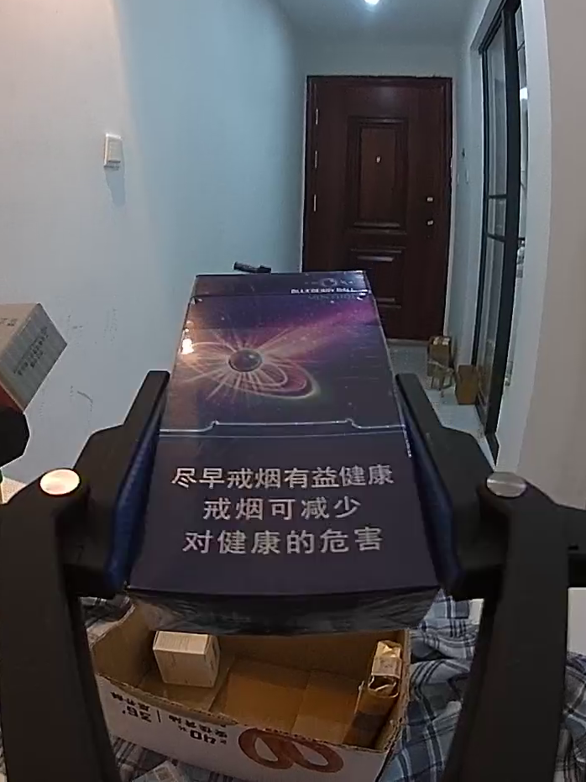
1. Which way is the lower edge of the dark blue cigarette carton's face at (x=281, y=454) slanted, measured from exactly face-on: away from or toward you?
Toward.
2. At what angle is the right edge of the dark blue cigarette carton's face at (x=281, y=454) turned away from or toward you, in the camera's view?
Toward by 1°.
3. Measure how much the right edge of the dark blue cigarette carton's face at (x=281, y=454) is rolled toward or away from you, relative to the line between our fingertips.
Toward by 2°.
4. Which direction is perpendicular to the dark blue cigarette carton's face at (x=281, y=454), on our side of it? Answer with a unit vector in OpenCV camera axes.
[-0.01, -0.74, -0.67]
